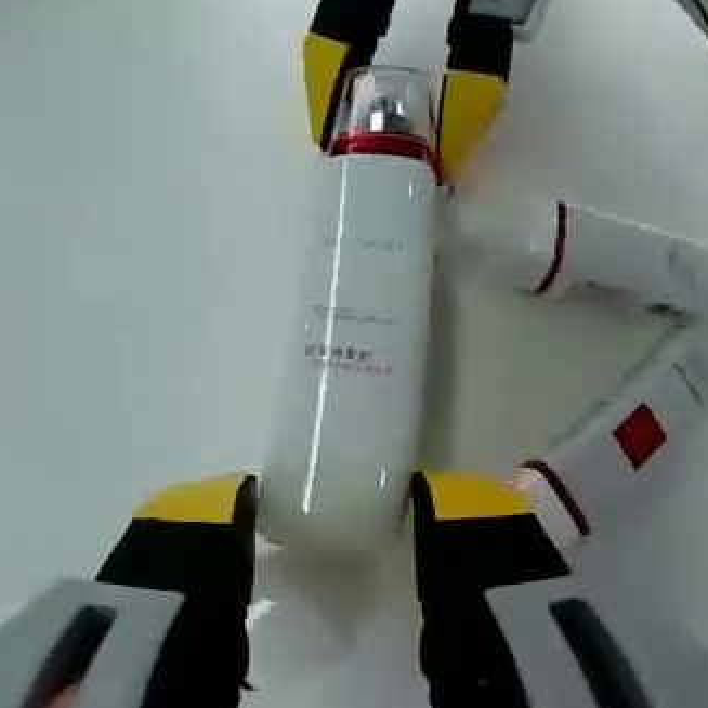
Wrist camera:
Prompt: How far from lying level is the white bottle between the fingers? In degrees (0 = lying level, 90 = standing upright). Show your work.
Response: Ends: upper (393, 69); lower (327, 553)
Axis, lower to upper (right, down, forward): x=0.14, y=-0.96, z=0.25
Up: x=-0.06, y=-0.26, z=-0.96
Result: 0°

